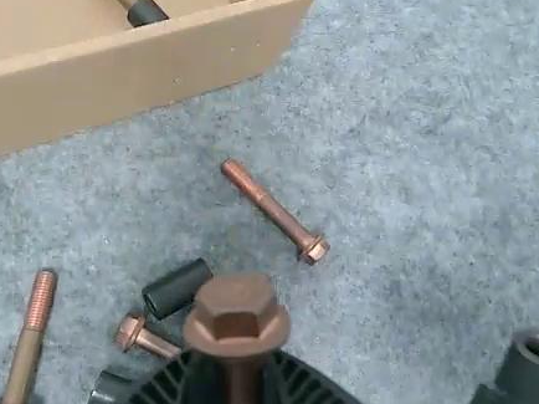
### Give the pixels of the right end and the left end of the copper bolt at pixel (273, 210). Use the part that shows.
(322, 257) and (224, 161)

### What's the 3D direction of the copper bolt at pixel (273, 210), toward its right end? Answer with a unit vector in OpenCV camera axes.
(0.71, 0.69, -0.16)

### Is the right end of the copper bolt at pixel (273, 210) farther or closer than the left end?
closer

